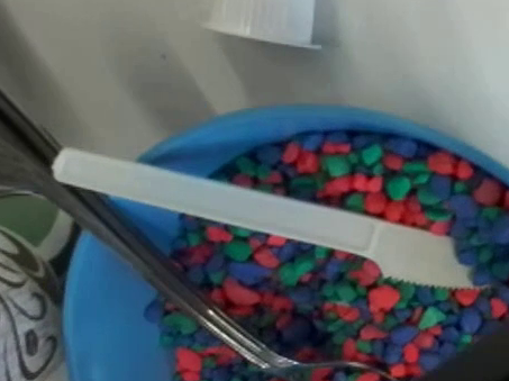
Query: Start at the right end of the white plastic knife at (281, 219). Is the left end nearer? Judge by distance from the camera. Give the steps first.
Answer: Ends: left (54, 159); right (476, 270)
Axis, right to left (right, down, forward): (-0.95, -0.28, -0.15)
Result: yes
